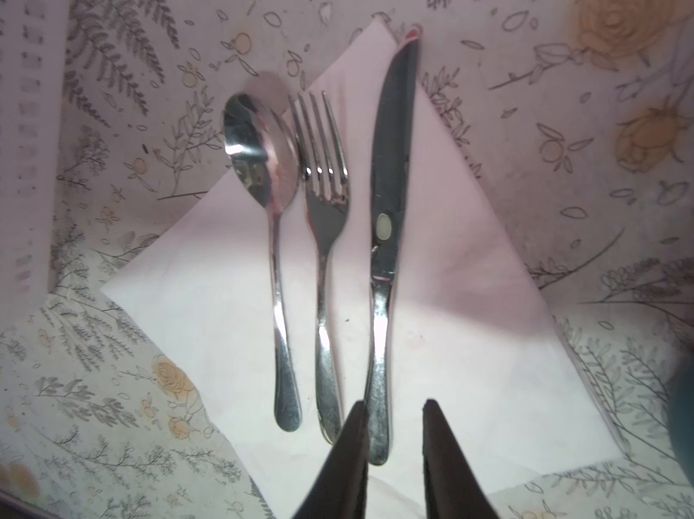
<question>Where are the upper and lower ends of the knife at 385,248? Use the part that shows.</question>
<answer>400,27 and 371,464</answer>
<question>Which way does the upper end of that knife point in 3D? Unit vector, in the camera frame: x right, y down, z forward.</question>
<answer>[0.03, -0.96, -0.29]</answer>
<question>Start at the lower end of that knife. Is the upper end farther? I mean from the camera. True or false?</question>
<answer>False.</answer>
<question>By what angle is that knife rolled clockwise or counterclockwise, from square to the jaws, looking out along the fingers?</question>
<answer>5 degrees CW.</answer>
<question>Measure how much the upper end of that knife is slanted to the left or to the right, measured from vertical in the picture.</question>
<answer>4 degrees right.</answer>
